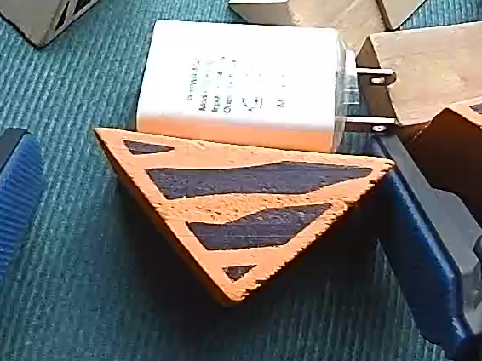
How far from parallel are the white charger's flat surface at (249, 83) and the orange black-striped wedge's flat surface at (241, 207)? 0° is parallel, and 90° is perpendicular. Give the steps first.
Normal (right, down, forward): x=0.06, y=-0.29, z=-0.95
Other normal: x=0.10, y=-0.70, z=-0.71
Result: 28°
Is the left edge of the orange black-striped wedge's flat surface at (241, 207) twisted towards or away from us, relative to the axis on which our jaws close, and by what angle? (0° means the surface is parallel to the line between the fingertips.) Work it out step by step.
Normal (right, down, forward): x=0.10, y=-0.70, z=-0.71
Line between the fingertips: x=1.00, y=-0.01, z=0.10
Result: Towards us by 2°
